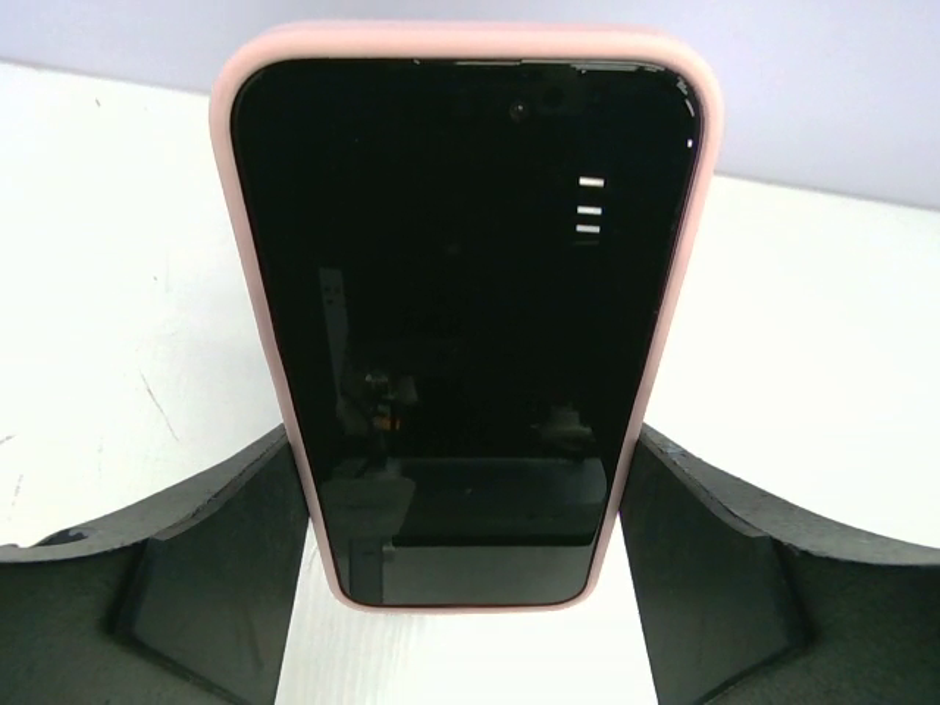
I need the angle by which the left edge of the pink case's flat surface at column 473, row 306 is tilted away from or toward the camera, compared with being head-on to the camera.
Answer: toward the camera by 1°
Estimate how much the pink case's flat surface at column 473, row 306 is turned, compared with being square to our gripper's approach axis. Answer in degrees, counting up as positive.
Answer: 14
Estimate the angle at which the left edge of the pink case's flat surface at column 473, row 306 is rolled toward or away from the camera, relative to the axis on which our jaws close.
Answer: toward the camera by 1°
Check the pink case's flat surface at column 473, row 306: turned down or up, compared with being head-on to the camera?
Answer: down
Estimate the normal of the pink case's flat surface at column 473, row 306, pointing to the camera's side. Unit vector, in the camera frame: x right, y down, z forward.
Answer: [0.01, 0.58, -0.81]
